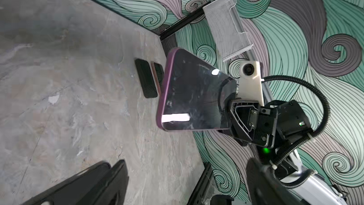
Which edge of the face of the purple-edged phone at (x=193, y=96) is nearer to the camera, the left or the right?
left
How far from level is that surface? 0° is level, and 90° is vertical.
32°
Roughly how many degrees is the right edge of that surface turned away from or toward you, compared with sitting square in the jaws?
49° away
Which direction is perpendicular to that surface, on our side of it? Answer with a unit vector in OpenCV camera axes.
[0.74, 0.15, -0.66]
